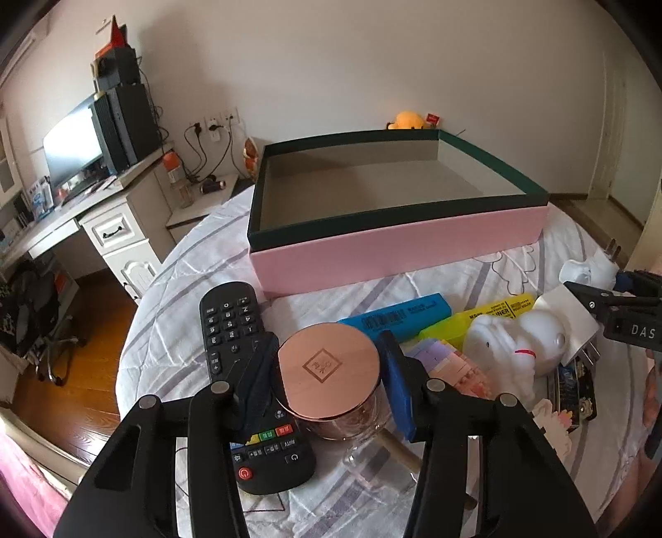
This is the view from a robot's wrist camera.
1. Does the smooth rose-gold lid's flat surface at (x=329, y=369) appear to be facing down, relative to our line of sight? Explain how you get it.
Normal (right, down, forward): (-0.12, -0.68, -0.72)
Result: Nope.
